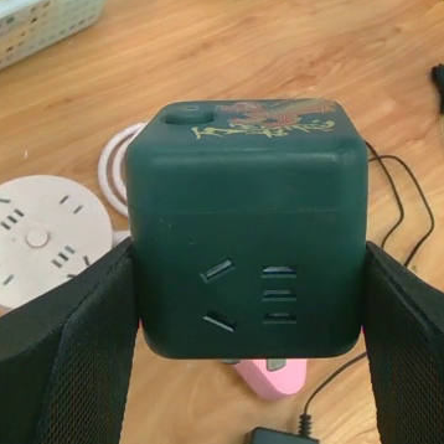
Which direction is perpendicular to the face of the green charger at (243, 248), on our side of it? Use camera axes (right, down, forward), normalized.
x=-0.07, y=0.36, z=-0.93

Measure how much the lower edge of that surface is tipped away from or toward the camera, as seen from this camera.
away from the camera by 24°

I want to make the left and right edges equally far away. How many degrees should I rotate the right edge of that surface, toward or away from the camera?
turn it away from the camera by 2°

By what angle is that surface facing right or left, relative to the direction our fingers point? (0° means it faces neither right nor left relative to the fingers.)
0°

